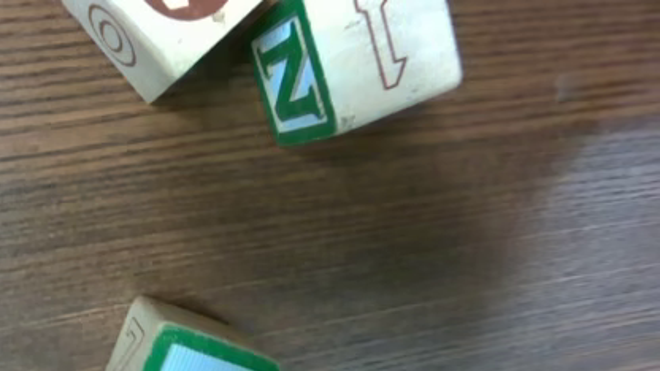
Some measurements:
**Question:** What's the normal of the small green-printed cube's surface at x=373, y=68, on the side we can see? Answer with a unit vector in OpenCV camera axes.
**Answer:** (0.48, -0.01, -0.87)

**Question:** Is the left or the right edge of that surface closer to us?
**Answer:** left

